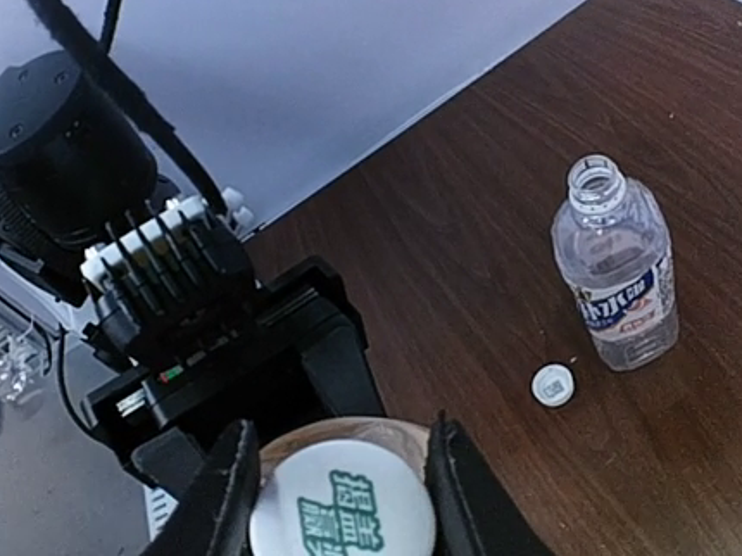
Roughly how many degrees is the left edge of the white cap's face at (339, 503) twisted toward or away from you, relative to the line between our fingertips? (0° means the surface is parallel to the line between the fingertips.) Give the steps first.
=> Normal (right, down, forward): [0.06, -0.56, -0.82]
Line between the fingertips: [1.00, -0.02, 0.05]
Result: Toward by 2°
